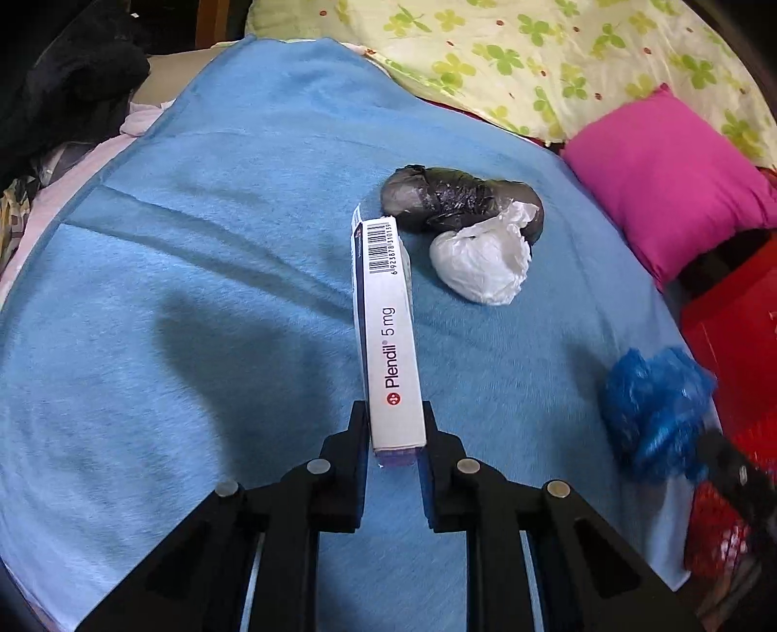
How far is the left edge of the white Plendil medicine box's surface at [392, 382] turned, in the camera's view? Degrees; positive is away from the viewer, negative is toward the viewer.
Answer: -1
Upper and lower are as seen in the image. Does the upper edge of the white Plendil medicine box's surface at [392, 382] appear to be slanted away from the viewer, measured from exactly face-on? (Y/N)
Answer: Y
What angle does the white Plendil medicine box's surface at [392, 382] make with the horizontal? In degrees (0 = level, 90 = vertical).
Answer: 15°
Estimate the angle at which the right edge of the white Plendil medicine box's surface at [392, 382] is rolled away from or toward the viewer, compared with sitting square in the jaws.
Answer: 1° toward
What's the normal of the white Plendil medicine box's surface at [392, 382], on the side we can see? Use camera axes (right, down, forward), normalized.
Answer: [0.00, -0.45, -0.90]
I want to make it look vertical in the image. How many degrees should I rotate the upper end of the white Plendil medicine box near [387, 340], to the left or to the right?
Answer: turn it 5° right
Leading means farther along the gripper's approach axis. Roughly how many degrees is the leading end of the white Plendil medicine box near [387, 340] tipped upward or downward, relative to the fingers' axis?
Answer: 49° up
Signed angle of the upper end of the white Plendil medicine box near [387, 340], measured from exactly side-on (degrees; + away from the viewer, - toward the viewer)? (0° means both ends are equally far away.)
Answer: 30
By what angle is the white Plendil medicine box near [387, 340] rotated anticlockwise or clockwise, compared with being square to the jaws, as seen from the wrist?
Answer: 6° anticlockwise
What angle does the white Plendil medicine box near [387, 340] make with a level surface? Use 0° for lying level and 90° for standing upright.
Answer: 2°
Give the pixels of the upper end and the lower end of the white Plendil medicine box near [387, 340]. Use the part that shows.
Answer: [376, 217] and [399, 462]
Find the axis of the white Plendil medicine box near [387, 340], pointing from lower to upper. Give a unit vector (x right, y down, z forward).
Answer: [-0.09, -0.87, 0.49]
